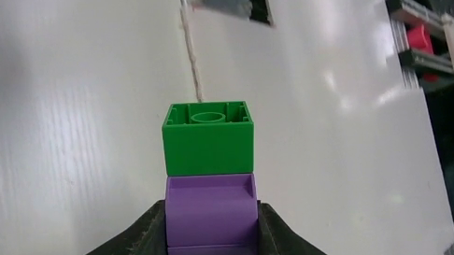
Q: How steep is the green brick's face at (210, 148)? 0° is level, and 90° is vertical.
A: 55°
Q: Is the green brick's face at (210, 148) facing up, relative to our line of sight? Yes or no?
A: No
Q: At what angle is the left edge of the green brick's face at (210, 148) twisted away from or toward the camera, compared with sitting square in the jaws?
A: 2° toward
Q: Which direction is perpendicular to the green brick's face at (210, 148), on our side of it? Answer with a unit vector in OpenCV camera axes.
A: (0.02, 0.37, -0.93)
